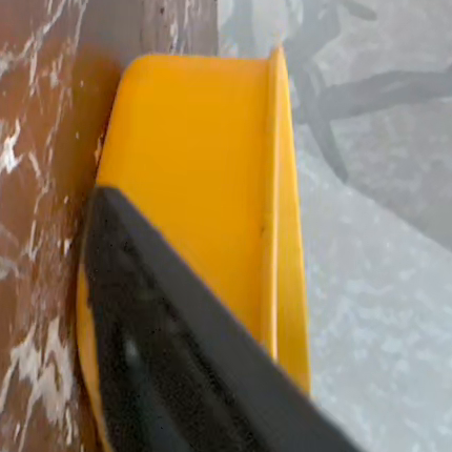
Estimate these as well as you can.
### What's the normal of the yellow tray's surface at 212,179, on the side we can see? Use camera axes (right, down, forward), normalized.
(-0.21, -0.61, -0.77)

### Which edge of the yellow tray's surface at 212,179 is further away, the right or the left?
The left edge.

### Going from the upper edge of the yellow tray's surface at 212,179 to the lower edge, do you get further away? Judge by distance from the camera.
No.

